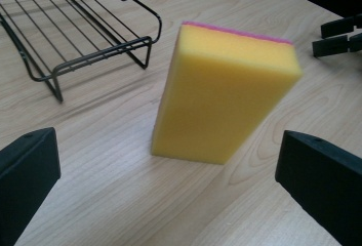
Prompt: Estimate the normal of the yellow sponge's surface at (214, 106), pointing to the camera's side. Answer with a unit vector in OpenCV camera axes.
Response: (0.00, 0.78, -0.63)

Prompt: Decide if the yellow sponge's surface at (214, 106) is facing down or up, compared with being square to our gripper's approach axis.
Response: down

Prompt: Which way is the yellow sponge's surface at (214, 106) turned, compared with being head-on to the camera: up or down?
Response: down

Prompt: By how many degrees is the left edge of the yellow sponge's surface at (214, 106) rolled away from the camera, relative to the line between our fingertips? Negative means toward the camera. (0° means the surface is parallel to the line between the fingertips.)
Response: 6

